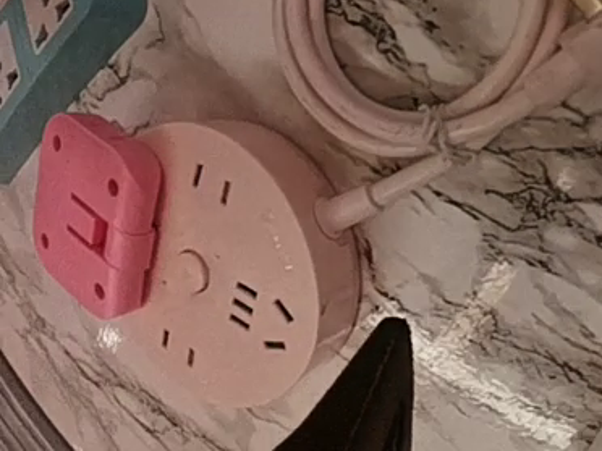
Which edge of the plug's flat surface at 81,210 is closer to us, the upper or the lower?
The upper edge
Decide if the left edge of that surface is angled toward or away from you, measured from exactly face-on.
Away from me
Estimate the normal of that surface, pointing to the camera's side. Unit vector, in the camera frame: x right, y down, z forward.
(-0.51, 0.19, -0.84)
